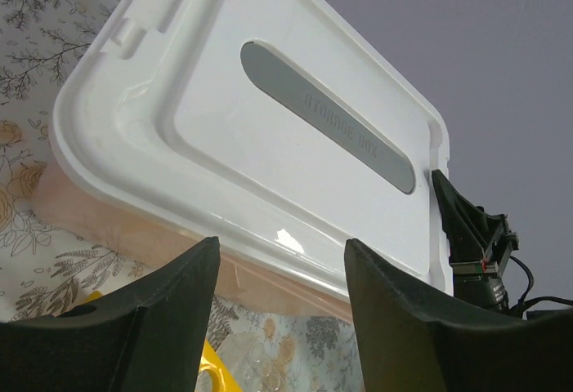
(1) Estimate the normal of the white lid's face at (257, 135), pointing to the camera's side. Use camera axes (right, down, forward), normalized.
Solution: x=0.63, y=-0.26, z=-0.73
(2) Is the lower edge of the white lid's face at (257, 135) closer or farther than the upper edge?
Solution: closer
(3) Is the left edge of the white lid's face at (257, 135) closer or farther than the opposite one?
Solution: closer
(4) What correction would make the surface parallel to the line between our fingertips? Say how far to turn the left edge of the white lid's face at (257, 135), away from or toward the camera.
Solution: turn it 39 degrees away from the camera
